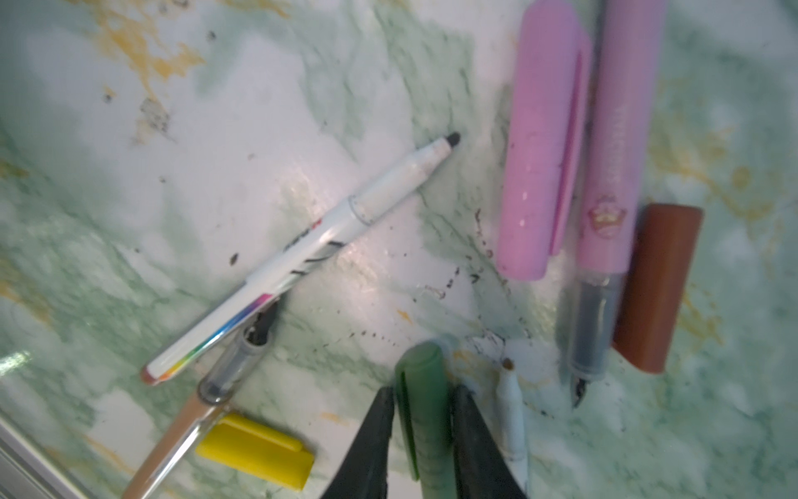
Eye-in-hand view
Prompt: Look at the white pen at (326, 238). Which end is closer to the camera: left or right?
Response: Right

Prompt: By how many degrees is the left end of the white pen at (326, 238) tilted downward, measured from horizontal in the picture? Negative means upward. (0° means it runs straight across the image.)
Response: 38

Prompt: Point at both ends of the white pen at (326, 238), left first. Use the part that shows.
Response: (145, 382) and (458, 133)

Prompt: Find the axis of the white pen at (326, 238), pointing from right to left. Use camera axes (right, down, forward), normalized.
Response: x=-0.79, y=0.54, z=0.27

